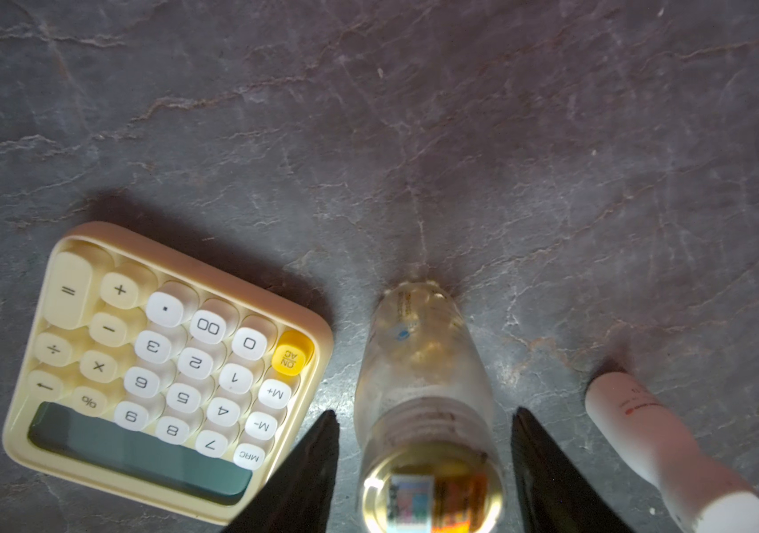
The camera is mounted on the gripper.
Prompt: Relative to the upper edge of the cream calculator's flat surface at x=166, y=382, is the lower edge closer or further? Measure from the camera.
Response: Further

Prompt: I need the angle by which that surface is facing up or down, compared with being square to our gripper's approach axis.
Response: 11° up

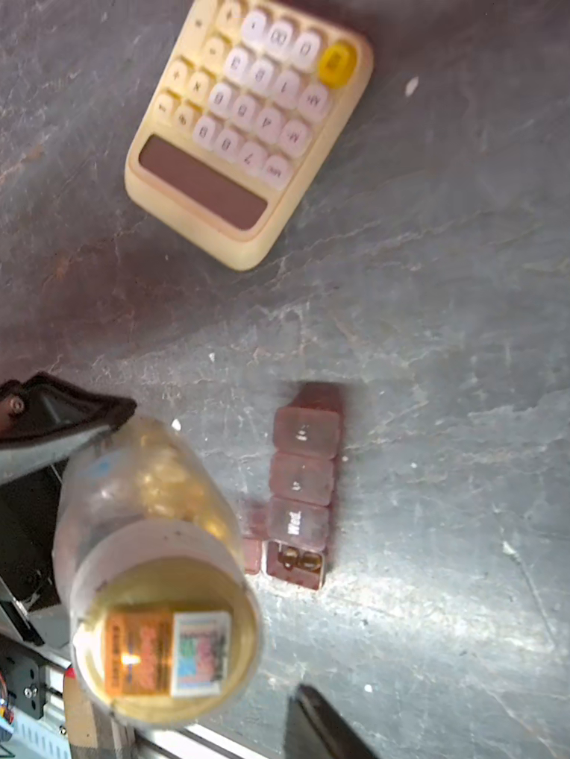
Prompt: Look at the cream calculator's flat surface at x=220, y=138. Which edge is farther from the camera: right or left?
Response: Left

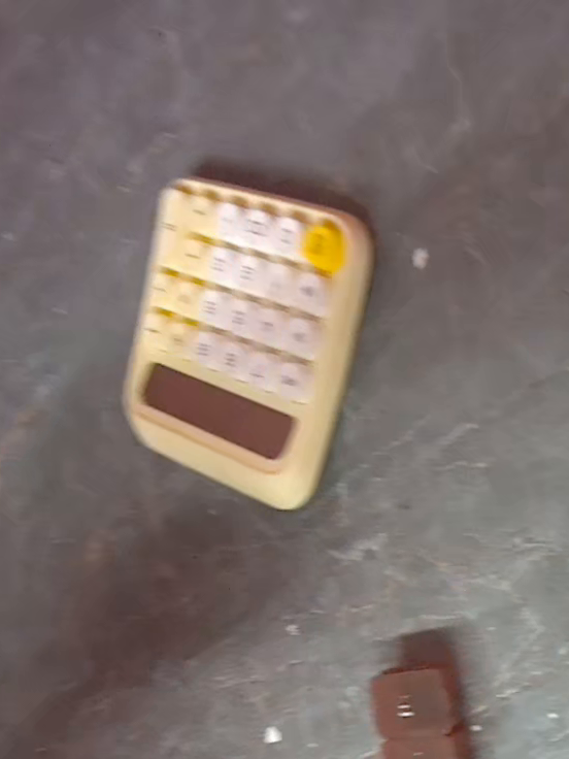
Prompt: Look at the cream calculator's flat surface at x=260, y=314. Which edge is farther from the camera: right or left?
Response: Left

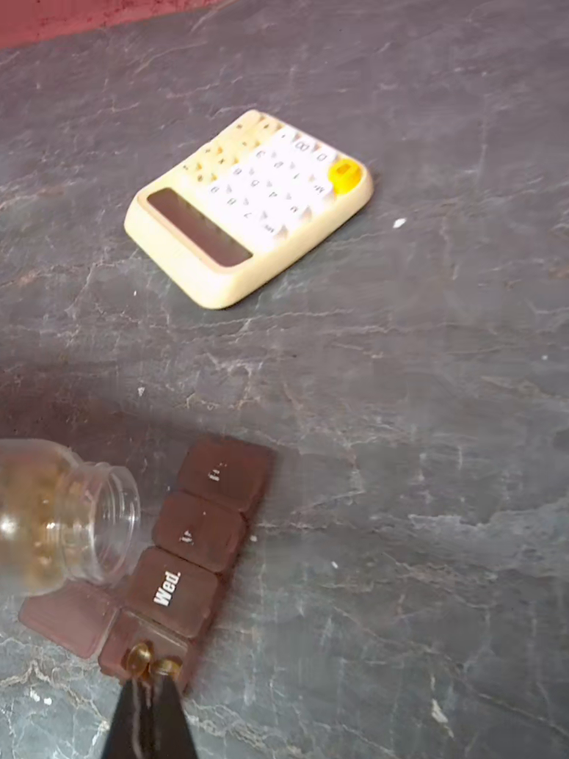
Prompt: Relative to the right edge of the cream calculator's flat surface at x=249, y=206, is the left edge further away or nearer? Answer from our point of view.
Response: Further away

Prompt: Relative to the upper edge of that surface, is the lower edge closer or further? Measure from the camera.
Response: Closer

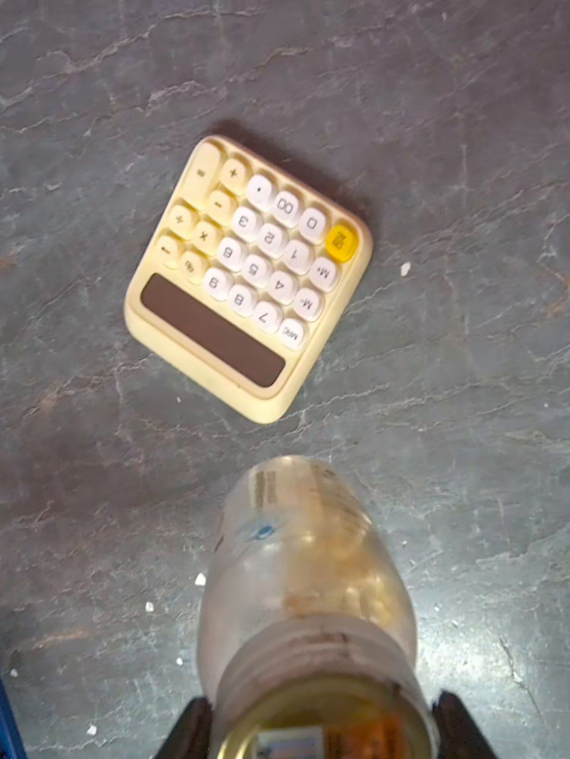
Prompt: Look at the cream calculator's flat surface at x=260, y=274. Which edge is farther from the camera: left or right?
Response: Left

